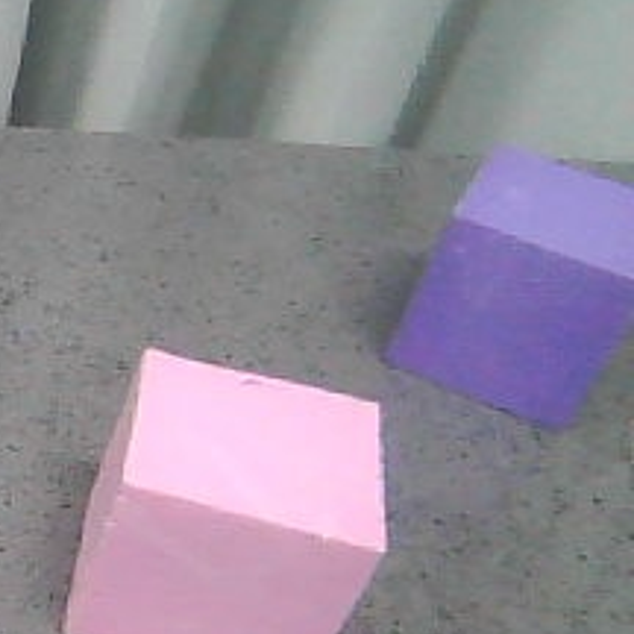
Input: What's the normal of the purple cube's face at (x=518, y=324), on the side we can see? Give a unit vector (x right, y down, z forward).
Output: [-0.29, 0.45, -0.85]
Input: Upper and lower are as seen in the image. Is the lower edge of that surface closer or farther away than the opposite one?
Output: Farther away.
